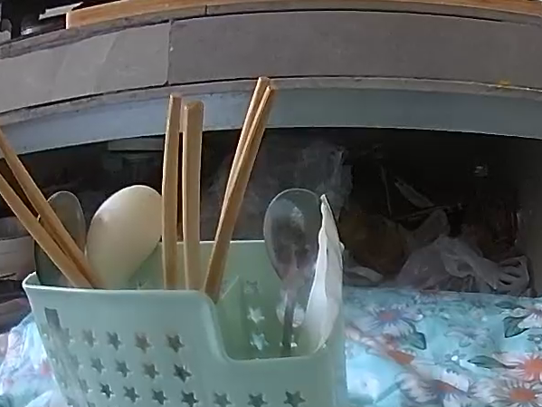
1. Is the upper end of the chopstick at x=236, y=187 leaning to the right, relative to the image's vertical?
yes
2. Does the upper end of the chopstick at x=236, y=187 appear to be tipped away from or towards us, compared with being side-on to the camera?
towards
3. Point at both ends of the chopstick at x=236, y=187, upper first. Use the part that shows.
x=270, y=78 and x=209, y=298
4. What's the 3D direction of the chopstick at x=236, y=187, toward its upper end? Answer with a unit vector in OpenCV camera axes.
(0.25, -0.85, -0.46)
